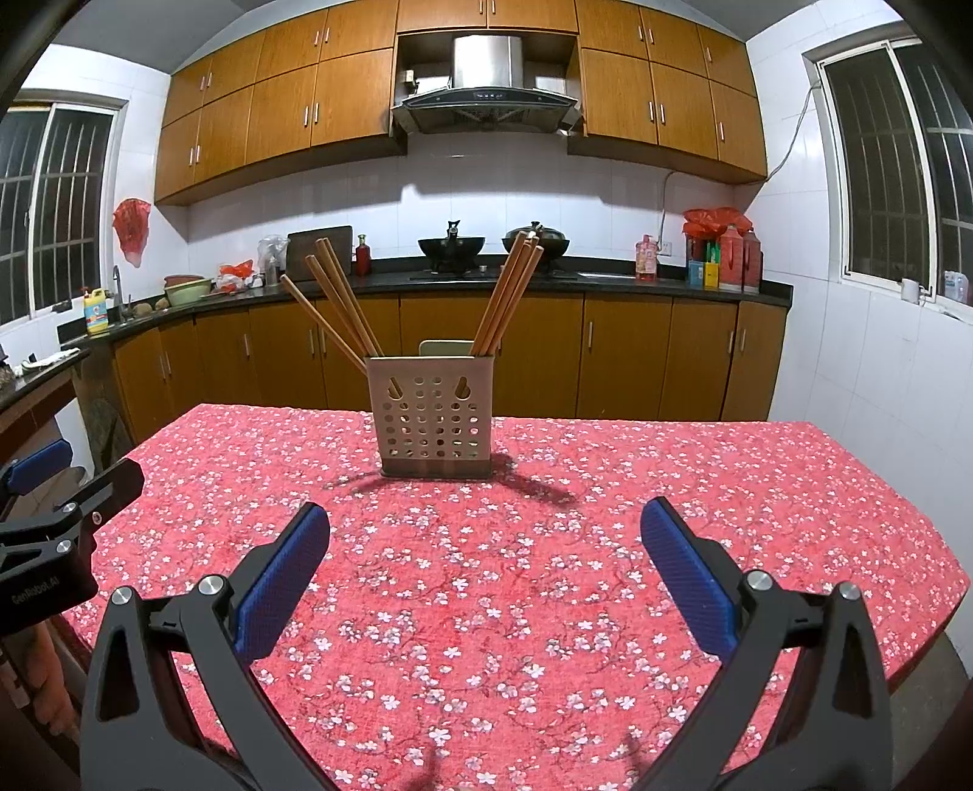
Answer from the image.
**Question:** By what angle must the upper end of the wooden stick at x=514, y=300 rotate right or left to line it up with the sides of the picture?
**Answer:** Turn it 25° left.

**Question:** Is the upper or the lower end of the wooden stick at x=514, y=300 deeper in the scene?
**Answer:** The lower end.

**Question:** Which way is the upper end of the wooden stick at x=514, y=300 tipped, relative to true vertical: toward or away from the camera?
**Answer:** Toward the camera.

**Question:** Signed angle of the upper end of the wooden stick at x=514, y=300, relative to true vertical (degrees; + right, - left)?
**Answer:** 22

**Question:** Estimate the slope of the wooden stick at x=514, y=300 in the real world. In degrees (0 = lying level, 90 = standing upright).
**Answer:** 61°.

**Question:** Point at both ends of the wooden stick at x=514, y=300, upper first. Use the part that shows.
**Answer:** x=540, y=246 and x=488, y=356

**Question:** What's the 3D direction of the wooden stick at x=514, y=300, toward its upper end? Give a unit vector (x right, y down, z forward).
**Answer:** (0.34, -0.68, -0.65)

